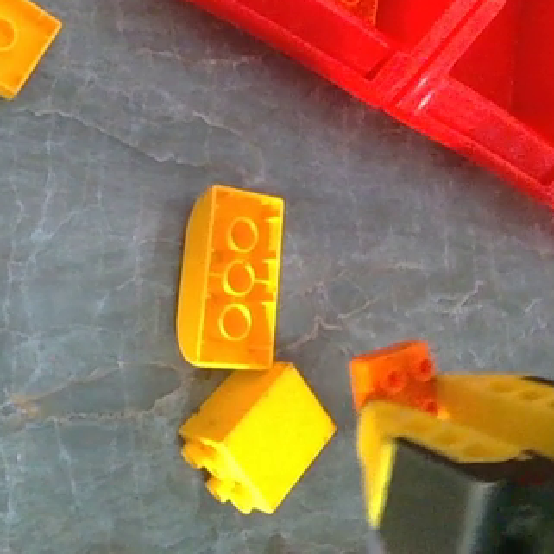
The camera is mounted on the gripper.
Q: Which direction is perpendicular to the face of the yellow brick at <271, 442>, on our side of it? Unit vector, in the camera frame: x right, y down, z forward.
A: (0.58, -0.03, -0.81)
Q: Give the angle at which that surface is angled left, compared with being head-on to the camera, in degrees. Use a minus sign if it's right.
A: -36
